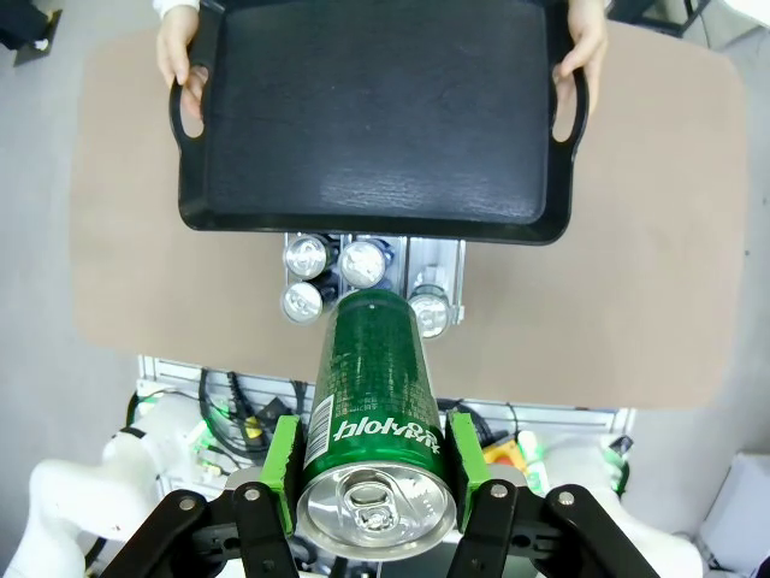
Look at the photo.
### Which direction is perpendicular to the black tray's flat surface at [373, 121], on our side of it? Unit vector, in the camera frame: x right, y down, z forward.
(-0.13, 0.17, -0.98)

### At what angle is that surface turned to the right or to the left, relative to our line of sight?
9 degrees left

